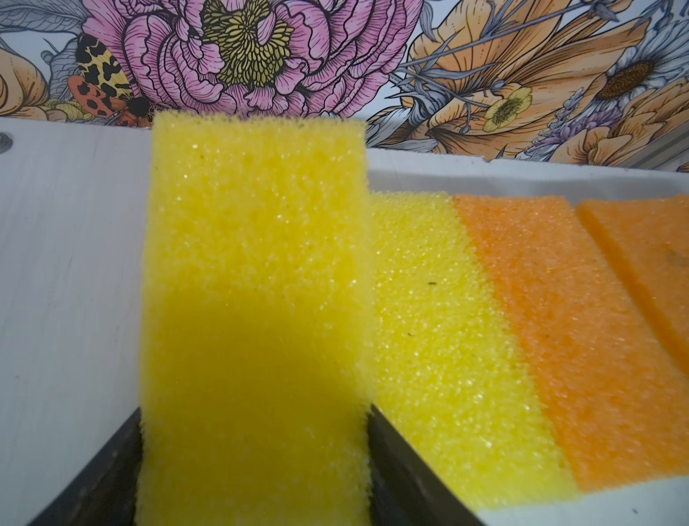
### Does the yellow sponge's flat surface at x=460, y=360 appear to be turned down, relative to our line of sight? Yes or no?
no

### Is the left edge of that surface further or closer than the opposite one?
closer

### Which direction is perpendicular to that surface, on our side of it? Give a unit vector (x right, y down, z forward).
(0.39, -0.44, -0.81)

